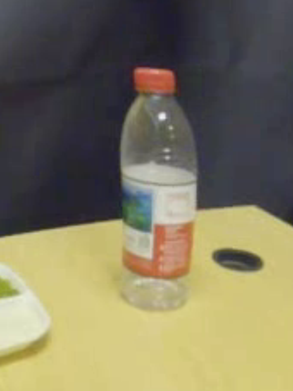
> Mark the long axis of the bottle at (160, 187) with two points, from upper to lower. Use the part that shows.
(154, 68) and (152, 309)
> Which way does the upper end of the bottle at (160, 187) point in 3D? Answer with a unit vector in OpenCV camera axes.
[0.06, -0.98, -0.16]
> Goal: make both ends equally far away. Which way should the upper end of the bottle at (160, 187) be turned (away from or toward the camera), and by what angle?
turn it away from the camera by 9°
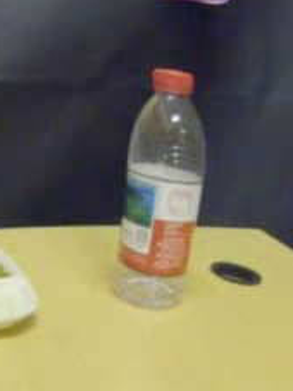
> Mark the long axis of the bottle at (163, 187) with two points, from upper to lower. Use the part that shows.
(171, 69) and (143, 306)
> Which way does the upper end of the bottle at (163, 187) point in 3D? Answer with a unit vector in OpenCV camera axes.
[0.15, -0.98, -0.12]
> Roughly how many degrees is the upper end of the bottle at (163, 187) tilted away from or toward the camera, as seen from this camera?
toward the camera by 6°
